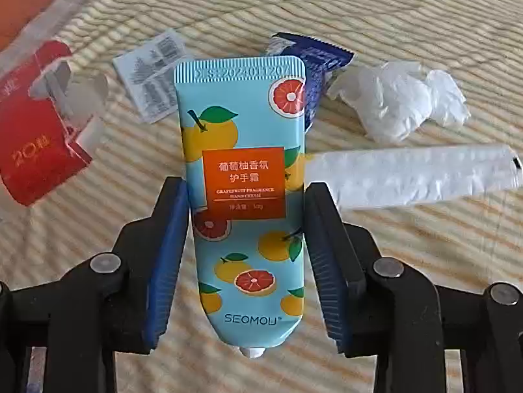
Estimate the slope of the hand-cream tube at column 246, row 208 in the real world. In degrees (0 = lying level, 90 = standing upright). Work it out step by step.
Ends: upper column 242, row 57; lower column 250, row 357
Axis, lower to upper (right, down, forward): [-0.01, -0.91, -0.41]
Up: [-0.09, -0.41, -0.91]
Result: 48 degrees
